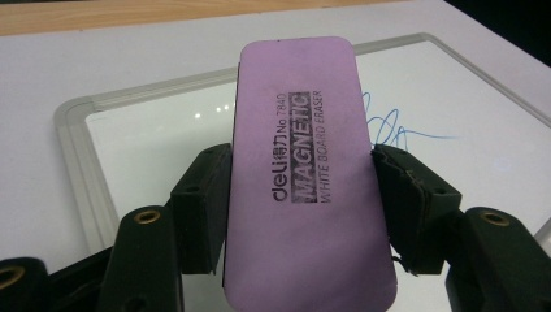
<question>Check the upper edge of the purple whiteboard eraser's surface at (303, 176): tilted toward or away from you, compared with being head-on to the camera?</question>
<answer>away</answer>
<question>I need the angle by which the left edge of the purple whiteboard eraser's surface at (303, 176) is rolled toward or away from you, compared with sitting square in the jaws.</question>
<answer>1 deg away</answer>
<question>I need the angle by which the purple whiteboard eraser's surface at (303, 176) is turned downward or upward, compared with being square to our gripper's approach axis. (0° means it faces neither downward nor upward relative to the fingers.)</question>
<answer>44 deg up</answer>
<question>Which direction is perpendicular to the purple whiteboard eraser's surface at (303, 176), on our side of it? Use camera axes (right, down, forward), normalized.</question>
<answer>(-0.02, -0.44, -0.90)</answer>
